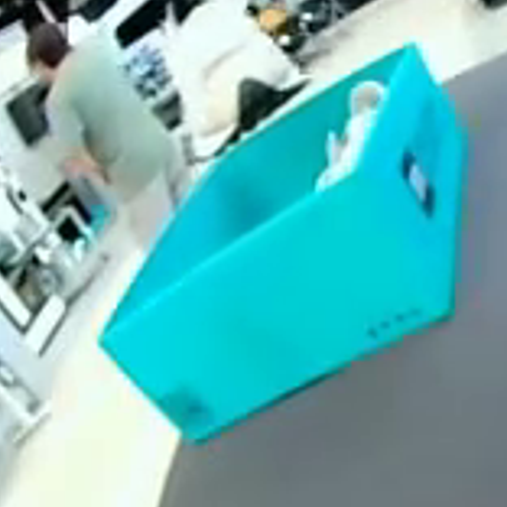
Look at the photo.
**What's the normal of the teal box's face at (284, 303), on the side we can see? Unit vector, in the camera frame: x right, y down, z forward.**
(-0.24, 0.54, -0.80)

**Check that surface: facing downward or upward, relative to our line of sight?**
downward

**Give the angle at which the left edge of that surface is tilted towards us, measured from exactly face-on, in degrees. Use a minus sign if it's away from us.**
-14

